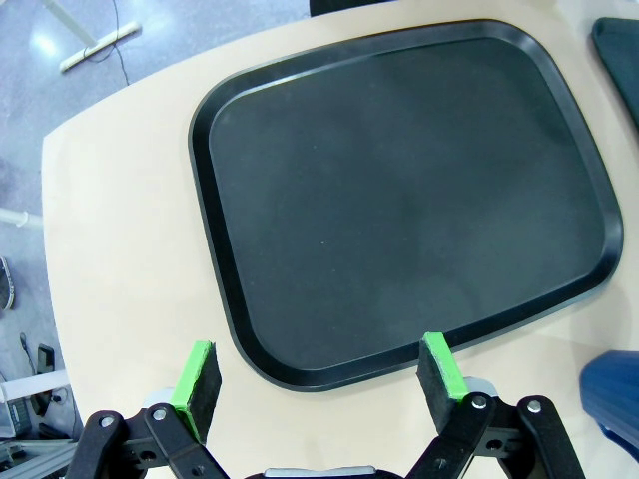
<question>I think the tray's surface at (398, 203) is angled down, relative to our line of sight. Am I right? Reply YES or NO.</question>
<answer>NO</answer>
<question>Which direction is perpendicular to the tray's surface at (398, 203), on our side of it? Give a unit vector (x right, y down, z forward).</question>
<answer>(-0.09, -0.14, -0.99)</answer>
